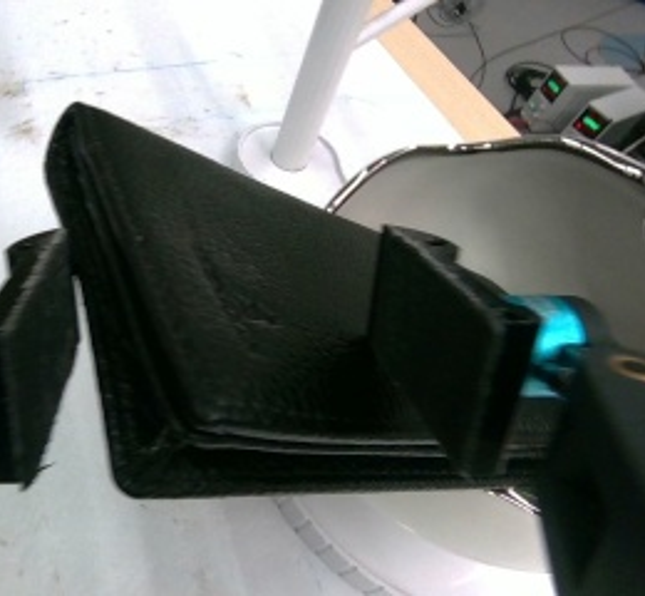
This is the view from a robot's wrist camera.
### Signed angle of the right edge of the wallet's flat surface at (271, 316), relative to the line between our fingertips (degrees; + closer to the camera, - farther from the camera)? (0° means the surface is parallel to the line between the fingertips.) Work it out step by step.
Normal (right, down, forward): [0.52, -0.66, -0.55]
Line between the fingertips: [0.97, 0.01, 0.26]
Result: -21

